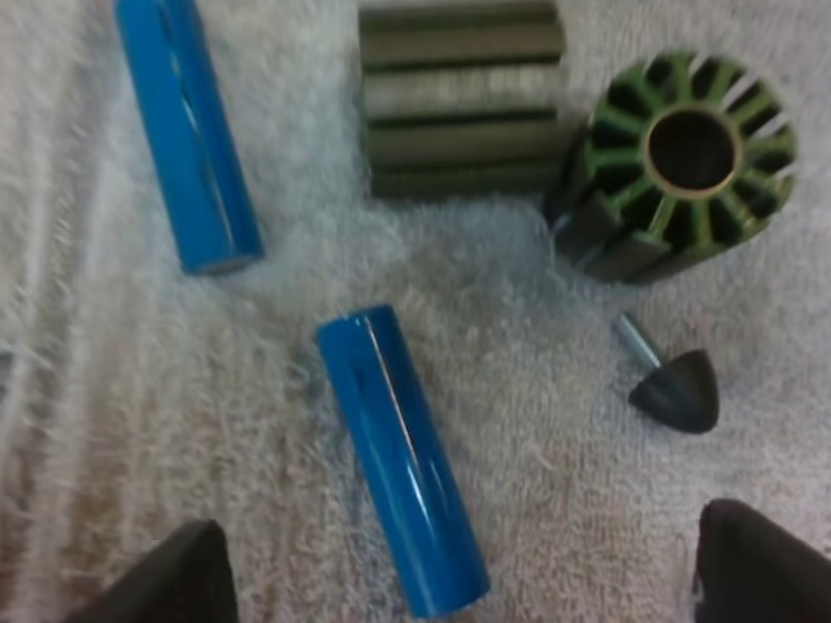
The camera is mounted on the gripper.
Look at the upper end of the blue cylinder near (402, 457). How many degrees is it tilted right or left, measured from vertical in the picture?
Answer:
Left by 19°
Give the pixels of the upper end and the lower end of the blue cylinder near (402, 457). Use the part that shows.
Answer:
(352, 313) and (455, 610)
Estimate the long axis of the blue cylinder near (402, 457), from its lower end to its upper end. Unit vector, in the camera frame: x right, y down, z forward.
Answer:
[-0.33, -0.94, 0.11]
